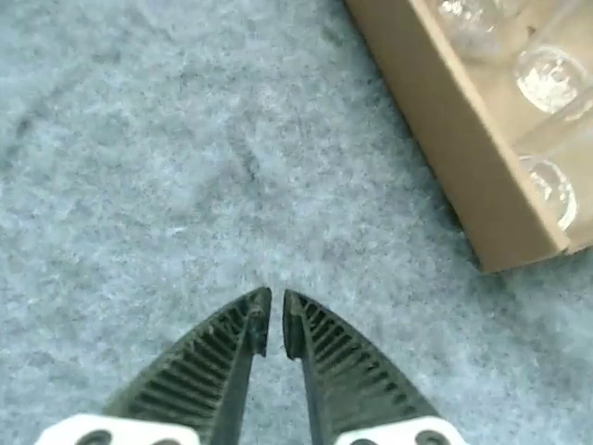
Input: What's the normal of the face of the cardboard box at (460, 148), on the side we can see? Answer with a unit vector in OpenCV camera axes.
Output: [-0.92, 0.34, -0.21]
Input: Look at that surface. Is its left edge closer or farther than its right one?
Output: Farther.
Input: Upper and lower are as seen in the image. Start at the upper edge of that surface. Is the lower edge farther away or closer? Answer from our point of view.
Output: Farther away.
